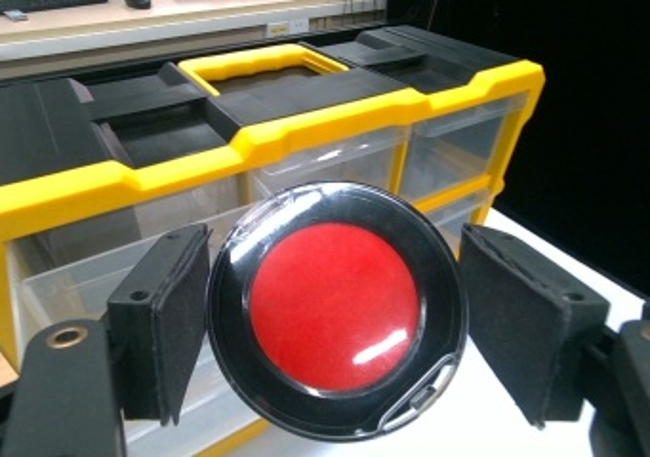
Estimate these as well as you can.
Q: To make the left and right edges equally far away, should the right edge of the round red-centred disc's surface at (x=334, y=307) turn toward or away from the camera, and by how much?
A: turn it 7° toward the camera
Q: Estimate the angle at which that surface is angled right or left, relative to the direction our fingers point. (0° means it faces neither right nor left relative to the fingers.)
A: 1° right
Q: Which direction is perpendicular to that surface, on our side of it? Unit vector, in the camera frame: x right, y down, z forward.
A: (0.09, -0.31, -0.95)
